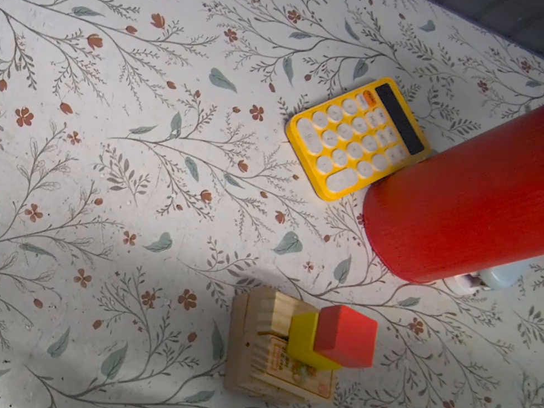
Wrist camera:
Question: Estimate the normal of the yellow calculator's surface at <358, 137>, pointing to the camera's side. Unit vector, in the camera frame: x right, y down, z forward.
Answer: x=0.65, y=-0.36, z=-0.67

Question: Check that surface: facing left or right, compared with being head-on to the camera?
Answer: right

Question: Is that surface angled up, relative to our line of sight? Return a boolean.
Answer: true

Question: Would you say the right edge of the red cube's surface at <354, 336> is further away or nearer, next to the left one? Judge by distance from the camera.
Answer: further away

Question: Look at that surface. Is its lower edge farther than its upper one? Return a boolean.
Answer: false

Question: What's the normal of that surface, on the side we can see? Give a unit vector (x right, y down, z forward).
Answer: x=0.68, y=-0.33, z=-0.66

